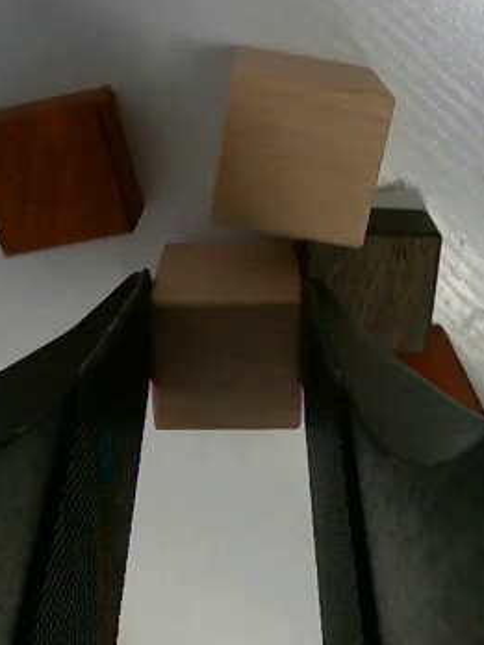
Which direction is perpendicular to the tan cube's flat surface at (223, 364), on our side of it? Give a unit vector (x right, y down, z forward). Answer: [0.03, 0.36, -0.93]
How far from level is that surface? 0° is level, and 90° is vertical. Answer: 9°
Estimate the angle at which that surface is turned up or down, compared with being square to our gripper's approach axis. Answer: up by 38°
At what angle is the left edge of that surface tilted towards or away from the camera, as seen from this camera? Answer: 0°
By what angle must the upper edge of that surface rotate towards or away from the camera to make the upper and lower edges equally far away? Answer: turn it away from the camera by 24°
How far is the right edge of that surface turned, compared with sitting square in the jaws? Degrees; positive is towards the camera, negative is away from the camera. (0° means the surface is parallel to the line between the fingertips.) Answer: -3
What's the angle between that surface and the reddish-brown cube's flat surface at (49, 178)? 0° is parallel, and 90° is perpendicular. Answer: 8°
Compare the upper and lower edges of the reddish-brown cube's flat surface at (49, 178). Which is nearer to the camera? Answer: upper
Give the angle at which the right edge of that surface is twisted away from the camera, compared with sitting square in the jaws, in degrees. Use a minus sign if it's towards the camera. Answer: 0
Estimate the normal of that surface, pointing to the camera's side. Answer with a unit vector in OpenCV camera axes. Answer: [-0.03, 0.48, -0.88]
